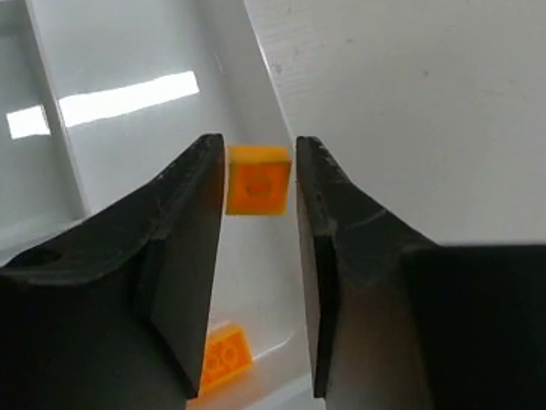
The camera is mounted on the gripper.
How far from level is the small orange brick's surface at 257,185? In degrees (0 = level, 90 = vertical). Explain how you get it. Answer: Normal (right, down, forward): [-0.01, 0.66, -0.75]
Up: [0.40, -0.02, -0.92]
Result: 48 deg.
